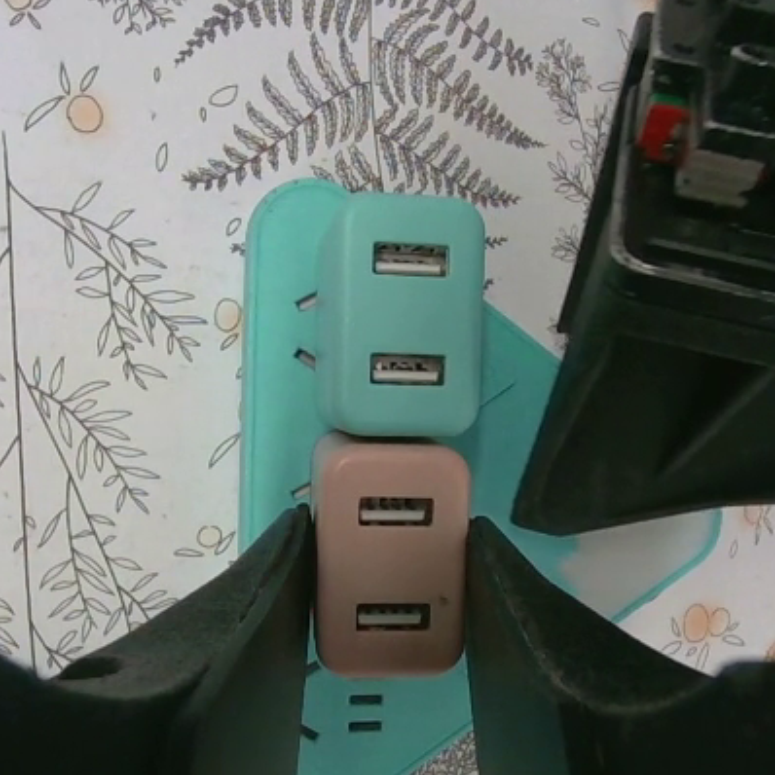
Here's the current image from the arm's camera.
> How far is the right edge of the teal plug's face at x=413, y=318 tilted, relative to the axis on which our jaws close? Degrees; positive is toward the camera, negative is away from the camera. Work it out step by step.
Normal (right, down, forward): [0.08, -0.12, -0.99]
Line between the fingertips: [1.00, 0.00, -0.02]
Result: -6
